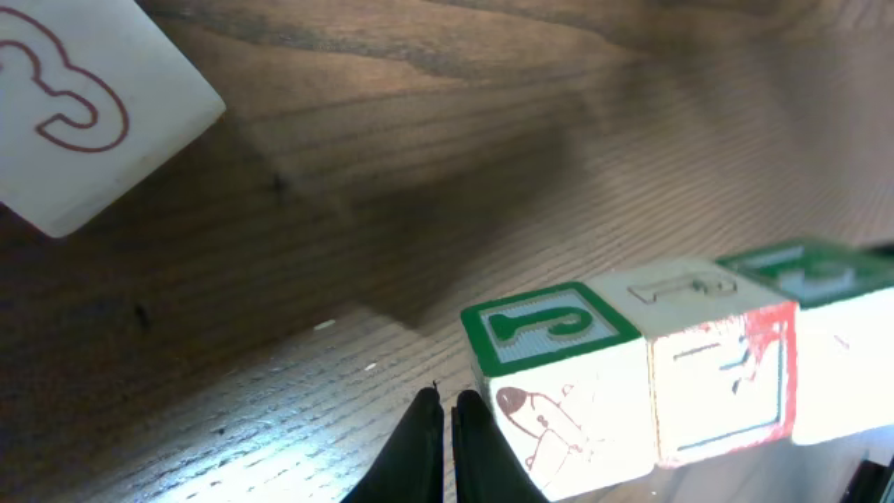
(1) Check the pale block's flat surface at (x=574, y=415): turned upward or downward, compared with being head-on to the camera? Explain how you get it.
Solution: Normal (right, down, forward): x=0.18, y=0.26, z=-0.95
Result: Down
